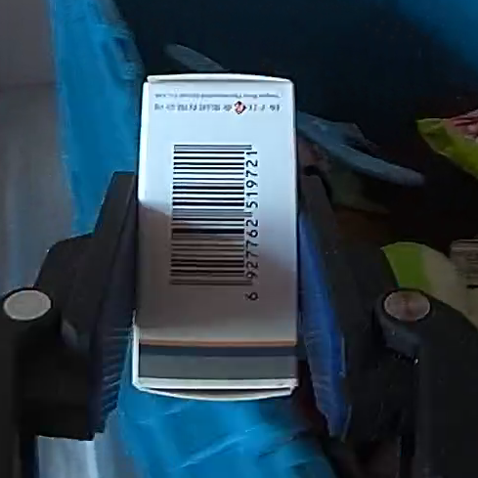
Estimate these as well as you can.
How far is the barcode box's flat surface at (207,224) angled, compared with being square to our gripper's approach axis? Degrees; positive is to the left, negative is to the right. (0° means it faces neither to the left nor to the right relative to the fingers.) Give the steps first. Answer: Normal (right, down, forward): [0.04, -0.10, -0.99]
Fingers: [-0.05, -0.57, 0.82]
Result: 1
